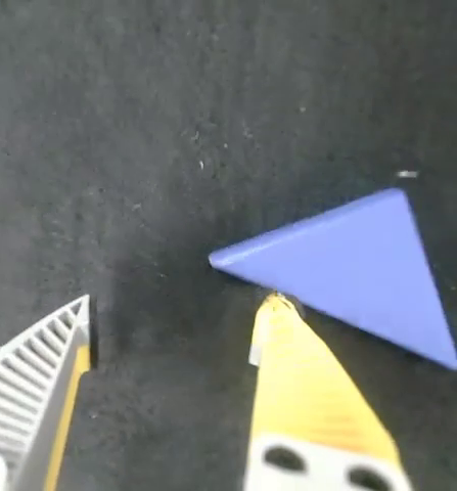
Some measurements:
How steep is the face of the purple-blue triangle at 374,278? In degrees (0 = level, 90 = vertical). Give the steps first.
Normal (right, down, forward): x=0.10, y=0.22, z=-0.97
Up: x=0.11, y=0.13, z=-0.99
Result: 5°
